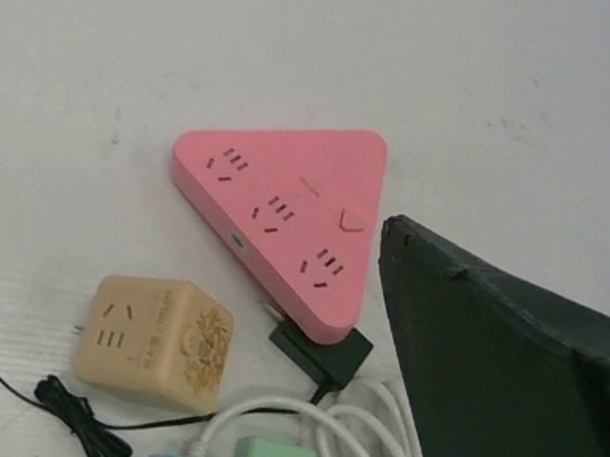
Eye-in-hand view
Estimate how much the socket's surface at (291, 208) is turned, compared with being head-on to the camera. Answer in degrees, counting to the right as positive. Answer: 12
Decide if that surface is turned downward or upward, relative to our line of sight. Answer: Up
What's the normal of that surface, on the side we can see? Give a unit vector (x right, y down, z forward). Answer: (0.21, -0.43, -0.88)
